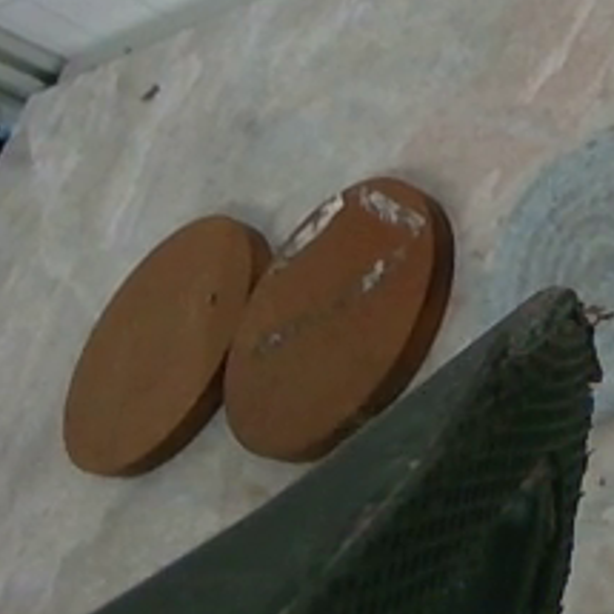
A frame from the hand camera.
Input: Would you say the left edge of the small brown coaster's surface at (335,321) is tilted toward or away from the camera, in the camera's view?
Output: Away from the camera
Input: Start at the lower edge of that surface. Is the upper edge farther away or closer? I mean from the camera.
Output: Farther away
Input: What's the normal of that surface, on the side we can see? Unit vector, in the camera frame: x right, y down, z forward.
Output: (-0.76, -0.34, -0.55)
